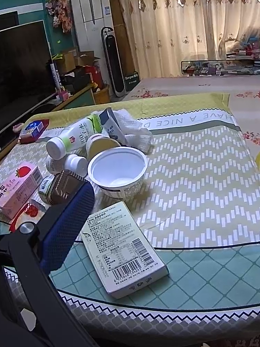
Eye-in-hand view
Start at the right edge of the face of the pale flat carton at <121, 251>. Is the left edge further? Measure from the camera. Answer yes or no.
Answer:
yes
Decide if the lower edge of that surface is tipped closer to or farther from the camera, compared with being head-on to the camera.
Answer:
closer to the camera
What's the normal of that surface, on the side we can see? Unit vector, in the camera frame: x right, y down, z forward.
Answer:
x=-0.26, y=-0.71, z=-0.66
